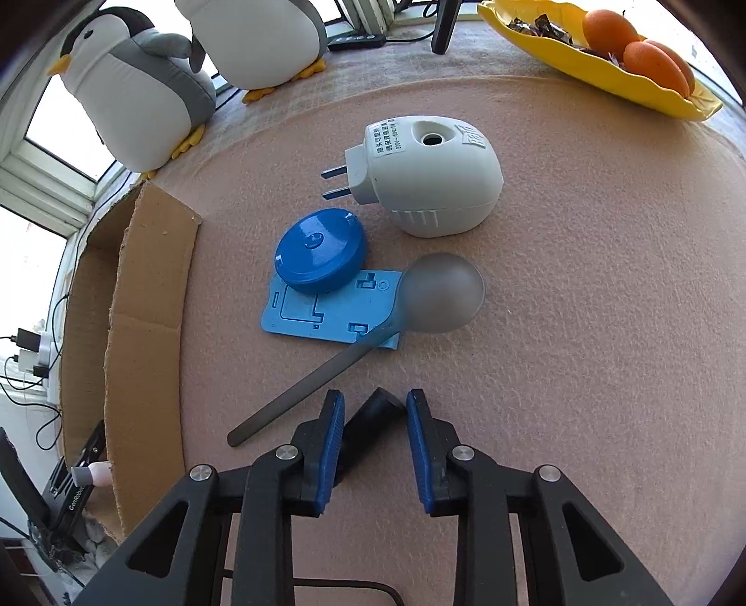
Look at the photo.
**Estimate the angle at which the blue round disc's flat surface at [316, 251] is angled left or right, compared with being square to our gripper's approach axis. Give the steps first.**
Normal (right, down, forward): x=-0.27, y=-0.41, z=-0.87
Fingers: x=0.00, y=-0.19, z=0.98
Result: 19 deg left.

